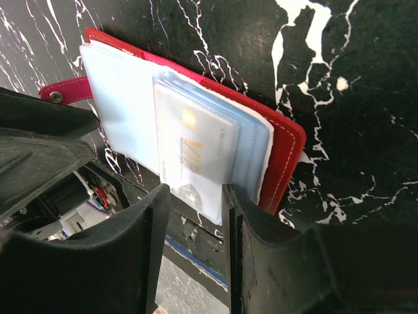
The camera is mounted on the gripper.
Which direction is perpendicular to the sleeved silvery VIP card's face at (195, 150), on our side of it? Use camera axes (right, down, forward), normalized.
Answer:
(-0.61, 0.51, -0.60)
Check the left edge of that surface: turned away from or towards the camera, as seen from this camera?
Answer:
Away from the camera.
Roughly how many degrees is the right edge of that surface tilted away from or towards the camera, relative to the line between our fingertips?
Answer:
39° towards the camera.
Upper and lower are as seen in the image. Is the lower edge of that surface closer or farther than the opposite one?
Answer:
Farther.
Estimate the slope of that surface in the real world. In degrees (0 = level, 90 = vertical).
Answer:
2°.
